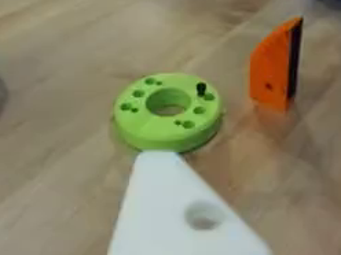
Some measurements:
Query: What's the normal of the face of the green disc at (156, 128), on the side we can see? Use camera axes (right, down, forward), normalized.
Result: (-0.08, -0.74, -0.67)
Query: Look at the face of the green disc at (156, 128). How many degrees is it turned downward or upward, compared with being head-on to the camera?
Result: 48° up
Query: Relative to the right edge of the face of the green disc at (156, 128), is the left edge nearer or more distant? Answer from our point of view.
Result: more distant
